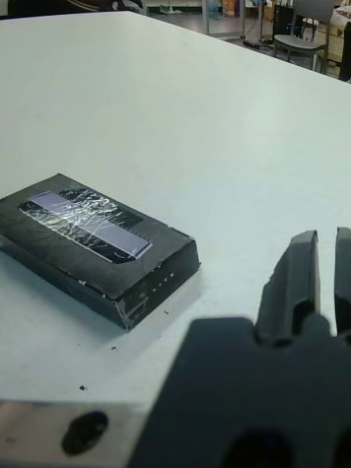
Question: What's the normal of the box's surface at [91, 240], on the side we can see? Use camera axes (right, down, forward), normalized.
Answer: (-0.15, -0.74, -0.66)

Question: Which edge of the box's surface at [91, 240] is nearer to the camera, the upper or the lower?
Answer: lower

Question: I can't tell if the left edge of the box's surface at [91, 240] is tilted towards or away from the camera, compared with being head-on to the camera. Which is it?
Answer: away

